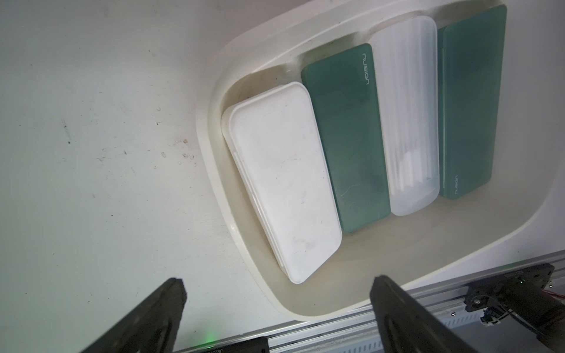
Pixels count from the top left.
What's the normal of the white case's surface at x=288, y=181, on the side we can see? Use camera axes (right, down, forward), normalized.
(0.34, 0.27, -0.90)

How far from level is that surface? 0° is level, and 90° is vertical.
10 degrees

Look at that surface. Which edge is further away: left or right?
right

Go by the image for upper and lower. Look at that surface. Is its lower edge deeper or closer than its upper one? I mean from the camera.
deeper

